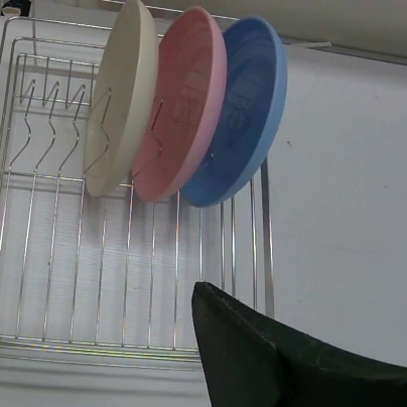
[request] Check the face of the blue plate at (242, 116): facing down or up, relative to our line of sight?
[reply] Up.
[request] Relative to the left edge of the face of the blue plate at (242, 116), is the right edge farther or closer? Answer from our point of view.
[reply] Closer.
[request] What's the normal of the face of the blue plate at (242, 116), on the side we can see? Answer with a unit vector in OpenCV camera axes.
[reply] [-0.89, -0.21, -0.39]
